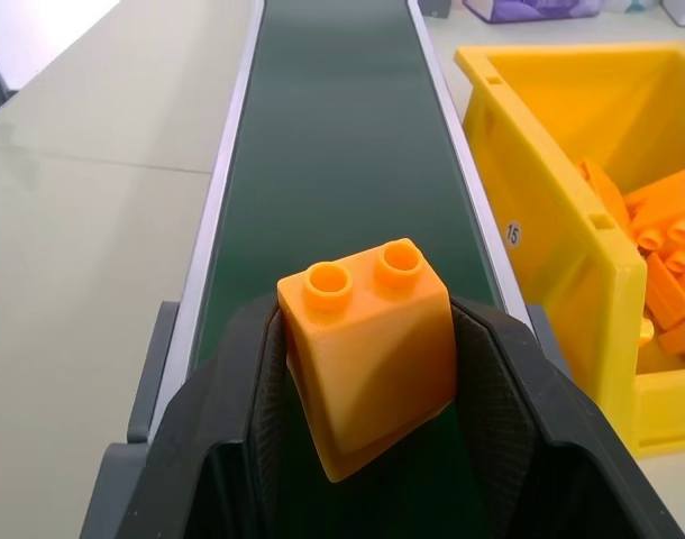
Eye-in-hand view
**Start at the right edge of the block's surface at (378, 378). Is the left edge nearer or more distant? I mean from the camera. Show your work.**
Normal (right, down, forward): x=0.38, y=0.30, z=-0.88
Result: nearer

